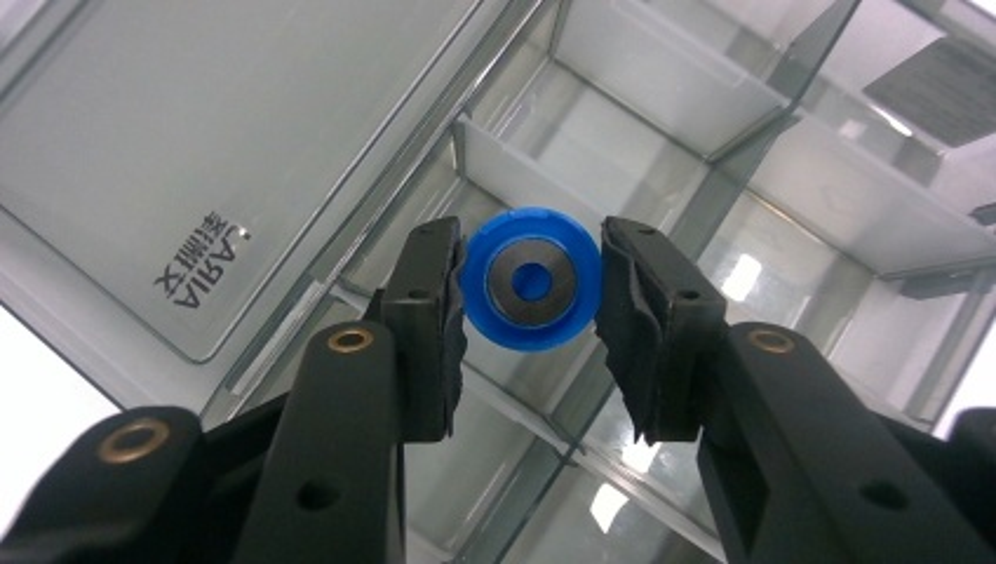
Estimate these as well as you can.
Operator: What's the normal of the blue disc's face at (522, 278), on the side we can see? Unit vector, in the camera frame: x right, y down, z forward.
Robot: [-0.02, 0.16, -0.99]
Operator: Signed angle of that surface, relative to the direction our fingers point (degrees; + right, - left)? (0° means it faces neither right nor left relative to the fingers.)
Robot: -1
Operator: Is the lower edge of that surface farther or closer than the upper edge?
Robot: Farther
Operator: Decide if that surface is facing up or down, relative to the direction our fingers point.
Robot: Up
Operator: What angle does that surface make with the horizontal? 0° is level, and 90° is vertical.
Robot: 15 degrees
